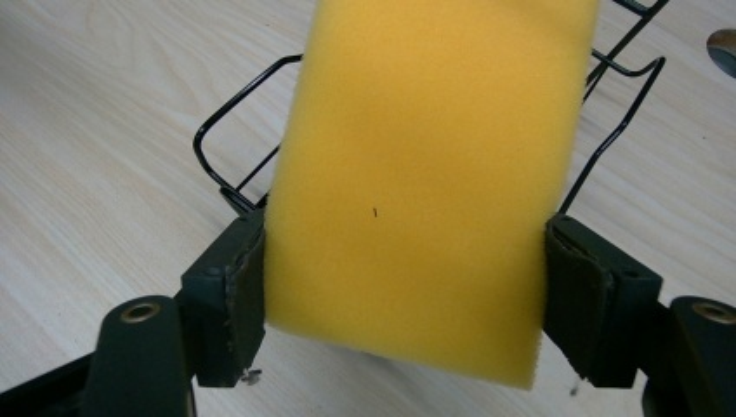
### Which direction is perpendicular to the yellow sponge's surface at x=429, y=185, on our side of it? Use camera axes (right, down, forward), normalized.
x=-0.02, y=-0.01, z=-1.00

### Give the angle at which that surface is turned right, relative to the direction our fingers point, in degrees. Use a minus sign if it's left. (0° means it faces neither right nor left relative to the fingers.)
-2

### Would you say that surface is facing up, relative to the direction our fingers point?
yep

